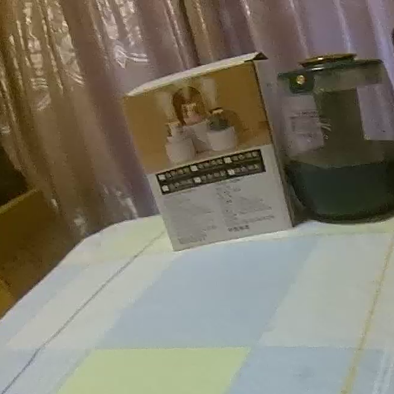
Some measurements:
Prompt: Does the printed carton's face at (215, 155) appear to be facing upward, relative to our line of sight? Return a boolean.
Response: false

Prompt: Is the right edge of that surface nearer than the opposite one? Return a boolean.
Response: true

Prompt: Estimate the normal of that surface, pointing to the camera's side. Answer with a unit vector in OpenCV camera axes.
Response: (-0.24, 0.30, -0.92)

